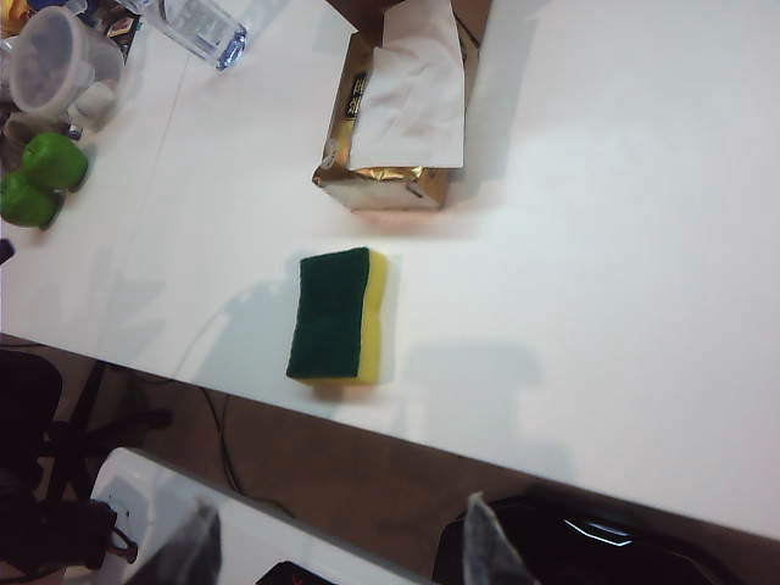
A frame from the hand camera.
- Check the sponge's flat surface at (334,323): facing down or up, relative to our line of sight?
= Up
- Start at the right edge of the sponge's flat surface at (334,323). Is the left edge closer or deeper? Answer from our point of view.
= Deeper
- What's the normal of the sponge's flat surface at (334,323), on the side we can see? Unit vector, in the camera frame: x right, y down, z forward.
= (-0.58, -0.29, -0.76)
